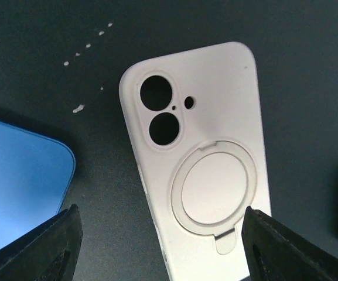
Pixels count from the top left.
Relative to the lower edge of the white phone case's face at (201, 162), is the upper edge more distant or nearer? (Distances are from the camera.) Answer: nearer
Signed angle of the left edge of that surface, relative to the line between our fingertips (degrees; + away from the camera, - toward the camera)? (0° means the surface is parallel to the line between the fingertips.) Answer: -25
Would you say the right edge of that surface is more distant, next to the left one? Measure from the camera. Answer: yes
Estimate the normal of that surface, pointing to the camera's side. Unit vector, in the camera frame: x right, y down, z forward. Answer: x=0.44, y=0.17, z=-0.88
